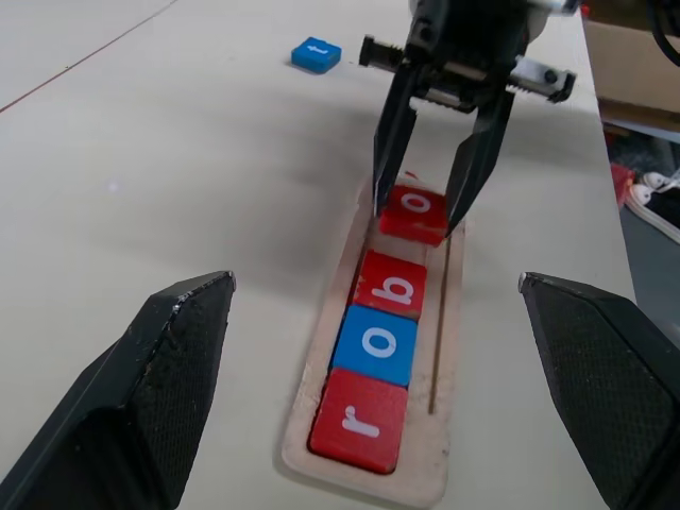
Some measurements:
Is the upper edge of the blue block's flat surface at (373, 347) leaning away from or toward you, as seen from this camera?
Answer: Away.
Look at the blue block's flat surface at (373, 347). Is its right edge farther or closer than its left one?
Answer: Farther.
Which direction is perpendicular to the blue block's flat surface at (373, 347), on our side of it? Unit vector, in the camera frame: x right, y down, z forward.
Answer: x=0.13, y=-0.65, z=-0.75
